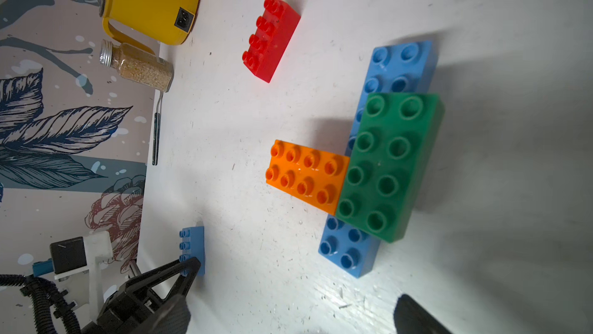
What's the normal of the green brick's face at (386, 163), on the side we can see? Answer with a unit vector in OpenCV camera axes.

x=-0.63, y=-0.15, z=-0.77

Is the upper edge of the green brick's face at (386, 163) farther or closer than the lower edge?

Farther.

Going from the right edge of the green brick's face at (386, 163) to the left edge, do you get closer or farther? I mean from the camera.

Farther.

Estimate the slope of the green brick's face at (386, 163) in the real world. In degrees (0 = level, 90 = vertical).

3 degrees.

